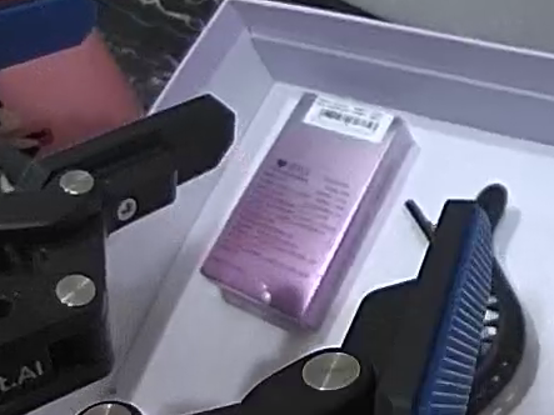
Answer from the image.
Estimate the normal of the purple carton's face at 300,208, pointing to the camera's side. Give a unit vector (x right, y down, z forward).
[-0.41, -0.44, -0.80]

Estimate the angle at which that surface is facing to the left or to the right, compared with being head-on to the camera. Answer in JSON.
{"direction": "left", "degrees": 25}

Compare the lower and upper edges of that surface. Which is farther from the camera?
The upper edge.

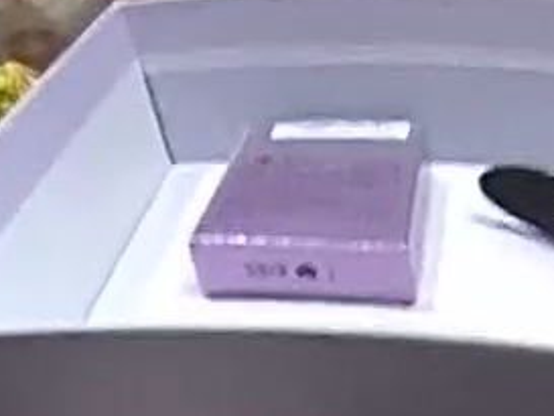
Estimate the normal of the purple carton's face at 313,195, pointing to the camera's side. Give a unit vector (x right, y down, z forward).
[-0.13, -0.91, -0.38]

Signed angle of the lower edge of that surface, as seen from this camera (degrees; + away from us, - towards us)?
-68

